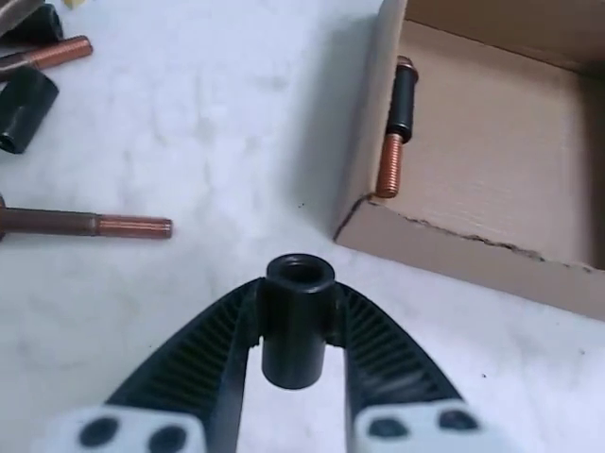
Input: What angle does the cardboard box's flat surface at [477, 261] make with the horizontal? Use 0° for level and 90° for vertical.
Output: 88°
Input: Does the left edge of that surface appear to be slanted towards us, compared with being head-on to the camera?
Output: no
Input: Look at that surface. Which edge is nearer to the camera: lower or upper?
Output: the upper edge
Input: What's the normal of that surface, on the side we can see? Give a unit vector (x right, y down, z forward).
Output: [-0.25, 0.91, -0.34]
